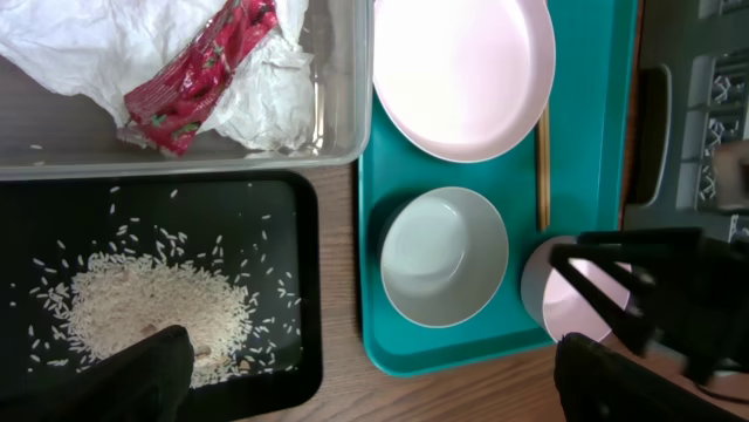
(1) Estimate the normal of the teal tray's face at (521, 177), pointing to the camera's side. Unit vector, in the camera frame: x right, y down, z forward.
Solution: (0.34, 0.14, -0.93)
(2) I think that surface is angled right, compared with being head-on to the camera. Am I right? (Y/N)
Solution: Y
